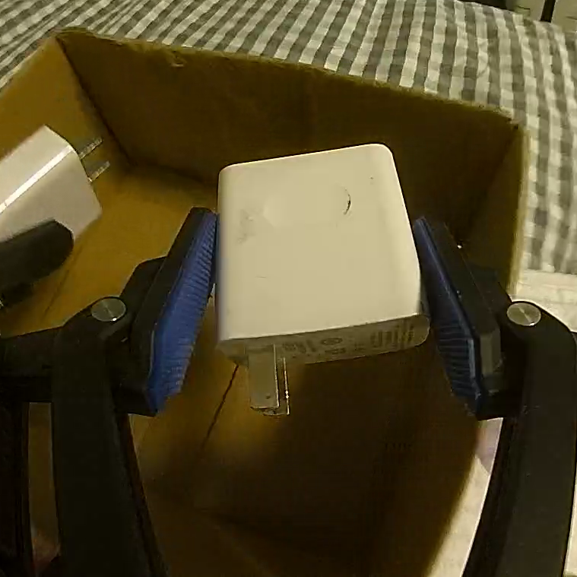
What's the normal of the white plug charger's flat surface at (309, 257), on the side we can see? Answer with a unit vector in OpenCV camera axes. (-0.13, -0.37, -0.92)
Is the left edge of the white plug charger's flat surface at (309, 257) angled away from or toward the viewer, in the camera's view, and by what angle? Away by 6°
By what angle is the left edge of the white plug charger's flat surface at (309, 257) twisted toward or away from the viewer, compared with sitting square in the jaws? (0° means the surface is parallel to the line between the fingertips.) Away by 5°
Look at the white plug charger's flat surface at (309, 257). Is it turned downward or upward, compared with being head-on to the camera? Up
